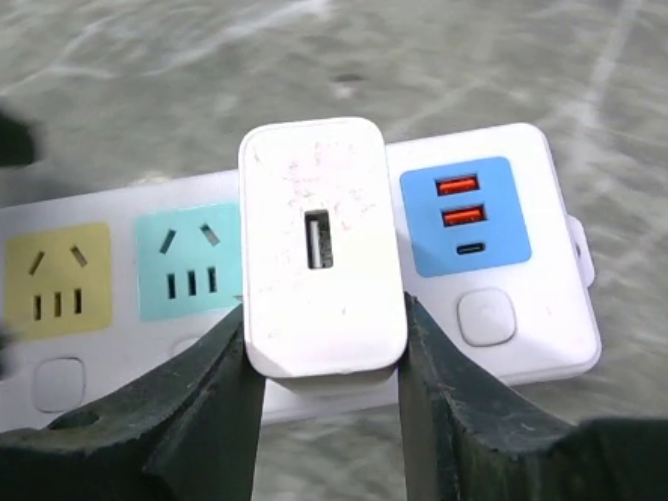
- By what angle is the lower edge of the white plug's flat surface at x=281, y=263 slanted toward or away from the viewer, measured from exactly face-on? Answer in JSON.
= {"direction": "toward", "degrees": 17}
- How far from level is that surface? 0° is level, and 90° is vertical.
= 4 degrees
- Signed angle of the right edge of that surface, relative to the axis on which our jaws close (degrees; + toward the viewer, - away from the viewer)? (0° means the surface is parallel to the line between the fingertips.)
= 1
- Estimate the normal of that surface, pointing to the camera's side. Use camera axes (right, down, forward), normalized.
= [-0.05, -0.30, -0.95]
